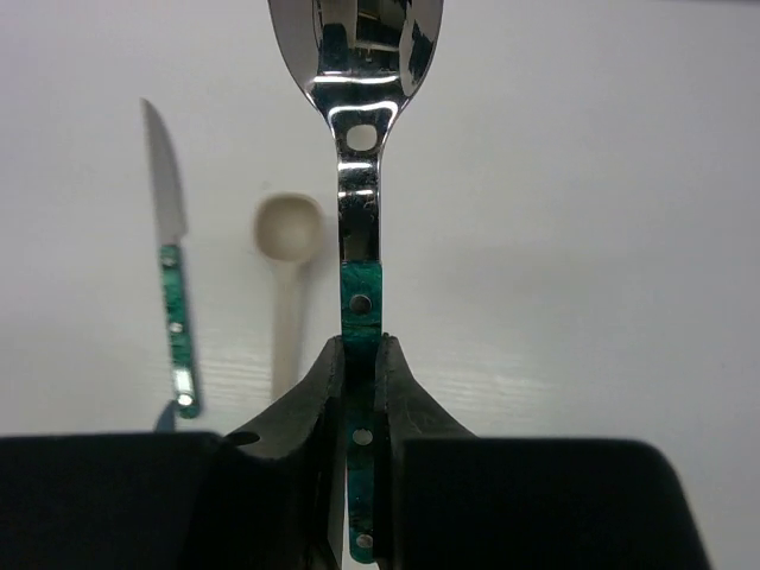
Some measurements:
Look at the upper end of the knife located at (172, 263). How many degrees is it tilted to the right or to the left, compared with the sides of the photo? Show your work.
Ends: upper (159, 101); lower (187, 418)
Result: Left by 5 degrees.
